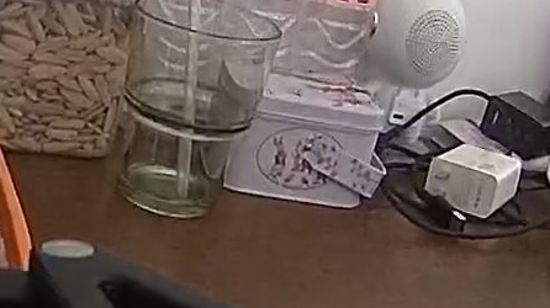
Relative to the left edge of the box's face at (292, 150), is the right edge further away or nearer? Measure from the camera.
further away

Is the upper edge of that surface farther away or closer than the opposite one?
closer

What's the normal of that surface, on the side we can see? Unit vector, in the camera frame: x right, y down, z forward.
[0.25, 0.35, -0.90]

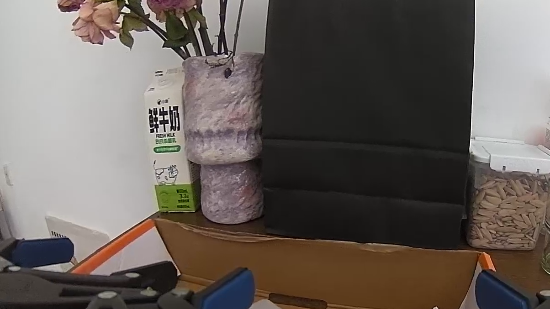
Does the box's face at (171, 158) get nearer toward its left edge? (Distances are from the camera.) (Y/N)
N

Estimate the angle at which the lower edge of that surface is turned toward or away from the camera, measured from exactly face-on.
away from the camera by 15 deg

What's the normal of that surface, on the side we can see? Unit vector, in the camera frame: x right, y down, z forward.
[-0.17, 0.22, -0.96]

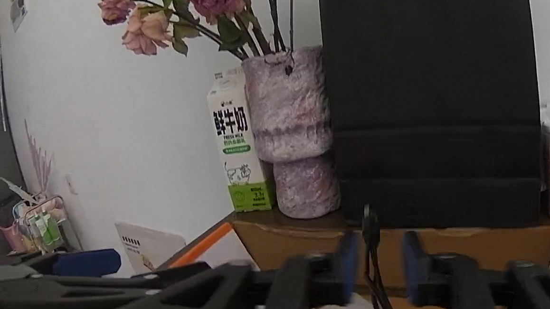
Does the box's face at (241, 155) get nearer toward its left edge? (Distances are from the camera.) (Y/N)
N

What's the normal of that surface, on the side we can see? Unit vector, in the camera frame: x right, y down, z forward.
[-0.34, 0.28, -0.90]

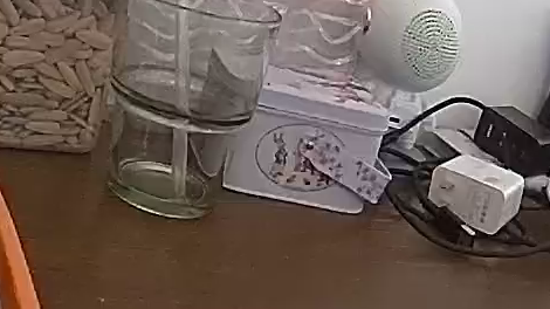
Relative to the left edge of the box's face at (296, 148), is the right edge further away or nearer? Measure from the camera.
further away

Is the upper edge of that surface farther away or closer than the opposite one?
closer

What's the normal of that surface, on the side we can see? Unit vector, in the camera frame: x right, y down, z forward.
[0.28, 0.35, -0.89]

